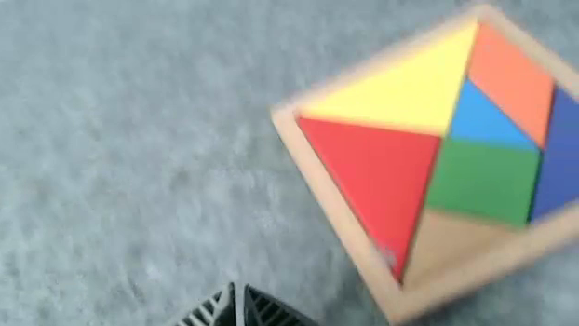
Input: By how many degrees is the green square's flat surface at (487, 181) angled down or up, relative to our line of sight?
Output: 31° up
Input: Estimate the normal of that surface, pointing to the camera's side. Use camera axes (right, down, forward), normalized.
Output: [-0.23, -0.54, -0.81]
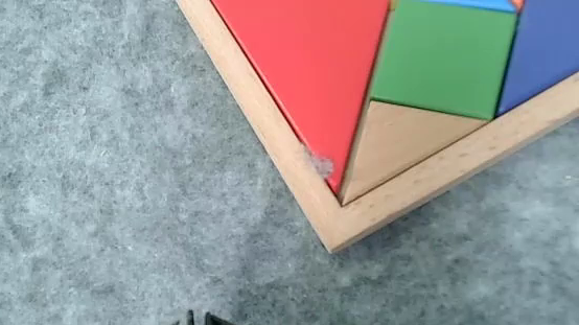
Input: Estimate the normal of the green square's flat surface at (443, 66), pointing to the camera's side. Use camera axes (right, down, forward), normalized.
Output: [-0.11, -0.38, -0.92]
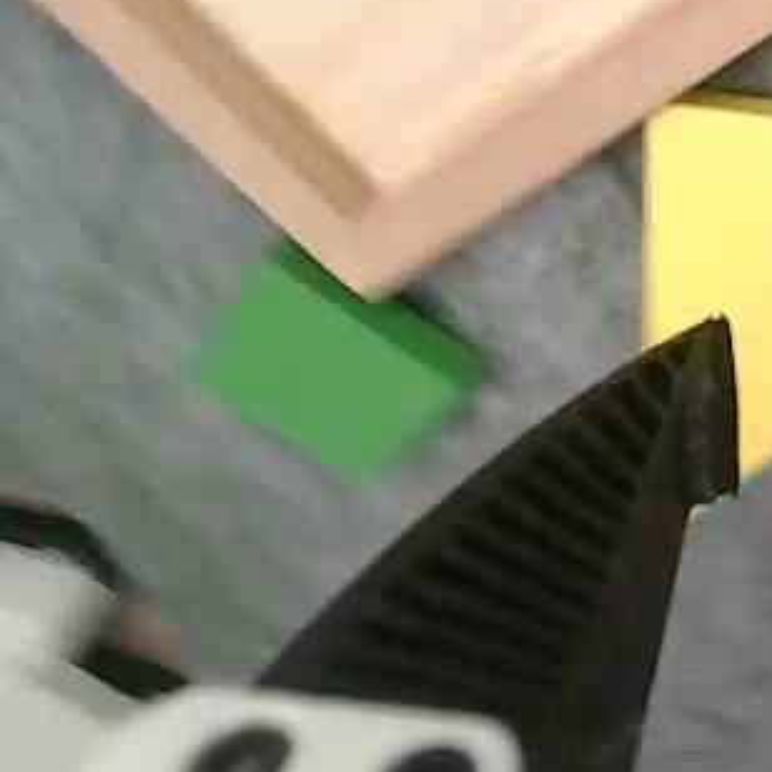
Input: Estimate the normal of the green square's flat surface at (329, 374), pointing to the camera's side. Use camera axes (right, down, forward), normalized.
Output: [-0.40, 0.65, -0.65]
